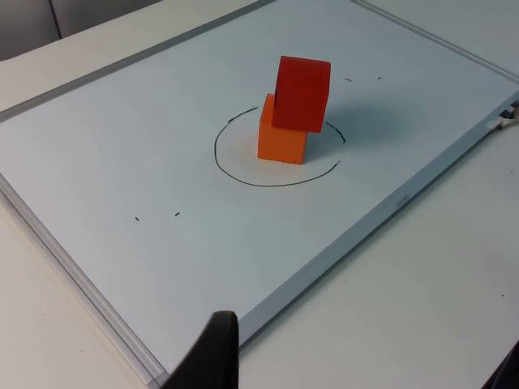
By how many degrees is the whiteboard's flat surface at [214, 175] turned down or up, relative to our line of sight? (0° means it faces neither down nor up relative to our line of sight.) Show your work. Normal (right, down, forward): [0.03, -0.66, -0.75]
Result: Up by 44°.
